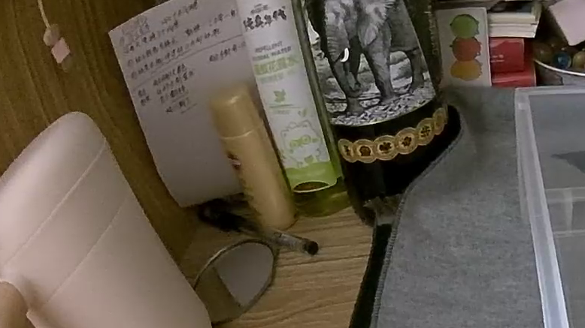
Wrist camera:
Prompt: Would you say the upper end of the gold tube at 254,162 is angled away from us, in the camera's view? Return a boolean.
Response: False

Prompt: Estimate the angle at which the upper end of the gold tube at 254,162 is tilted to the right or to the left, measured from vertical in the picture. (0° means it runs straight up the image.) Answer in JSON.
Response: {"direction": "left", "degrees": 22}

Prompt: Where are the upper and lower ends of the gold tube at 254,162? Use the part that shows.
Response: 229,89 and 286,233

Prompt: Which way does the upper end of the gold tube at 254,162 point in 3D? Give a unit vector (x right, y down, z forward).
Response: x=-0.36, y=-0.84, z=-0.41

